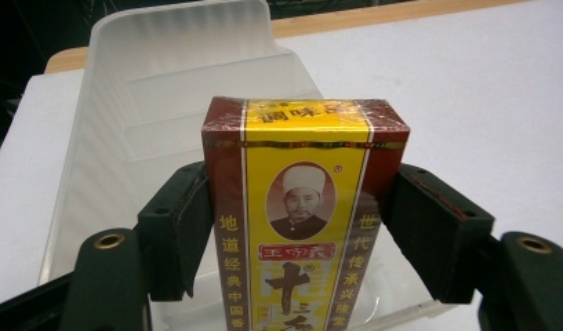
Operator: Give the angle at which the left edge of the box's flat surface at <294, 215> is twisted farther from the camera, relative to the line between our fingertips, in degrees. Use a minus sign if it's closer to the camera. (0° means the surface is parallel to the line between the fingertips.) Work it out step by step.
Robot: Normal (right, down, forward): (0.06, 0.45, -0.89)
Line between the fingertips: (1.00, 0.00, 0.04)
Result: -1
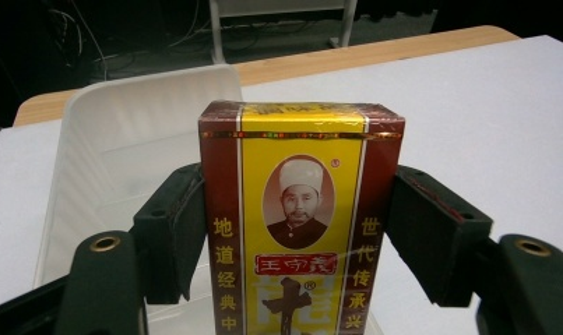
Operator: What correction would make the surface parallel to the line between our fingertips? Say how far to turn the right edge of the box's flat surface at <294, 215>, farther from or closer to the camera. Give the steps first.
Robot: Normal (right, down, forward): (0.05, 0.33, -0.94)
Line between the fingertips: (1.00, 0.00, 0.05)
Result: 0°
